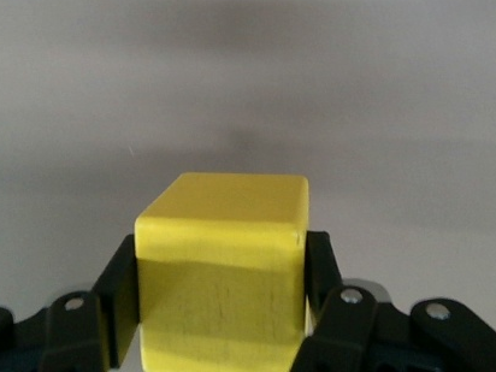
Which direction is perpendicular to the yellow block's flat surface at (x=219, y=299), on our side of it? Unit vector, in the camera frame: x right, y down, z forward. [-0.15, 0.32, -0.94]
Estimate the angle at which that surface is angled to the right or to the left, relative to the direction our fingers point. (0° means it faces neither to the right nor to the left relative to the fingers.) 8° left
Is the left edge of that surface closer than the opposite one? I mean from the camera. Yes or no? no
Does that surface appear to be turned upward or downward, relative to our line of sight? down
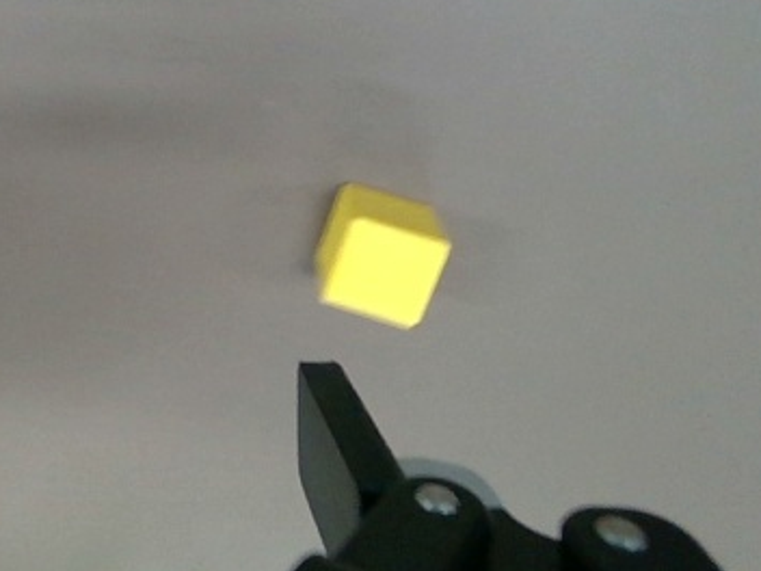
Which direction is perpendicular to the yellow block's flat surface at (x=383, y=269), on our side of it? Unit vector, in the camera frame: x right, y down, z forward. [0.10, 0.46, -0.88]
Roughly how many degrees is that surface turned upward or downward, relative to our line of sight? 26° down
